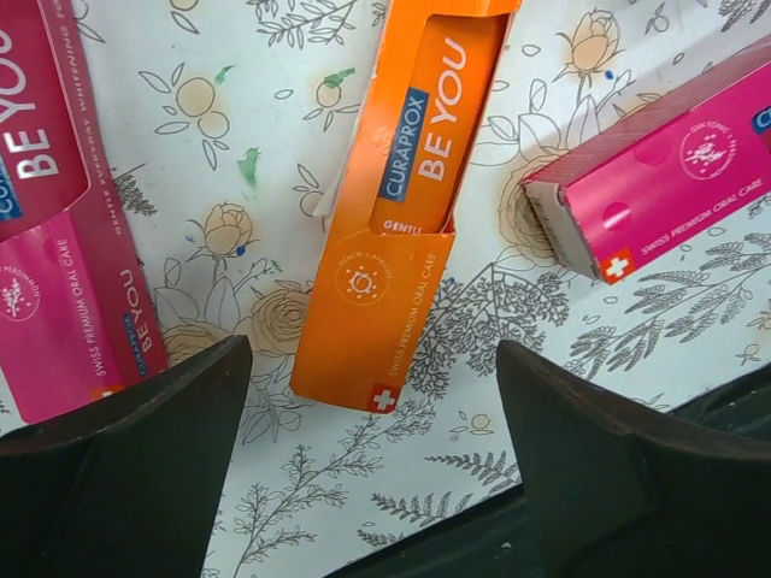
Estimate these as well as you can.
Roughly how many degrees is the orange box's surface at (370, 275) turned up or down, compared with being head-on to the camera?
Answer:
12 degrees down
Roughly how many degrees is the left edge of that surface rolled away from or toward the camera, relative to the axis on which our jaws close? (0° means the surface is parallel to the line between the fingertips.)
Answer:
4 degrees toward
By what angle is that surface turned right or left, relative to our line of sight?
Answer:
3 degrees right
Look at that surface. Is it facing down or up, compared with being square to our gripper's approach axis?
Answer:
up
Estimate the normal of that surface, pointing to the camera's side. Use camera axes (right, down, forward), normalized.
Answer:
x=0.08, y=0.23, z=-0.97
